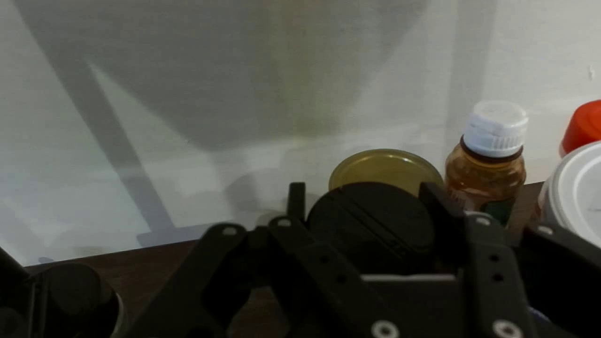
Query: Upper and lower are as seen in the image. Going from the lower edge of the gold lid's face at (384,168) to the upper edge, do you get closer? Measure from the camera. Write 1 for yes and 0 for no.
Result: 0
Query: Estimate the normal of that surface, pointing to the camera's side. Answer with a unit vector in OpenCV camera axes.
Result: (-0.16, -0.72, -0.68)
